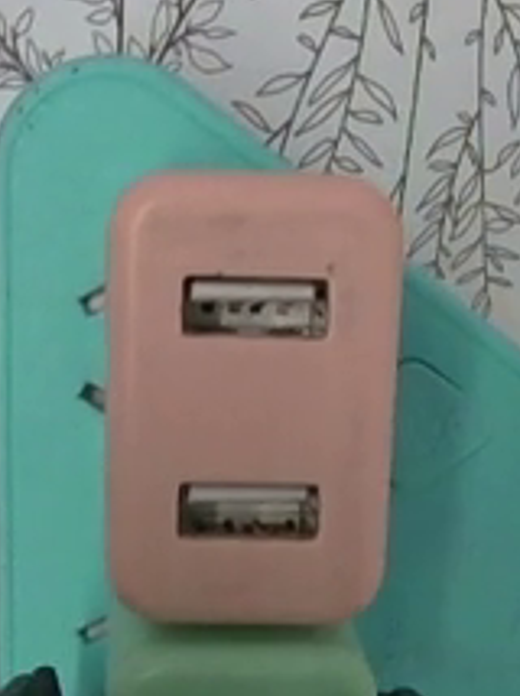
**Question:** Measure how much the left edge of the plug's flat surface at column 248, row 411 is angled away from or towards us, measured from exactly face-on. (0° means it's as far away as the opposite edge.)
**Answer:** Towards us by 4 degrees.

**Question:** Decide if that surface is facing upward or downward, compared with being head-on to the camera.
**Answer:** Downward.

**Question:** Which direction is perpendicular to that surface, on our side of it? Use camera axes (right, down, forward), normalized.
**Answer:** x=0.07, y=0.14, z=-0.99

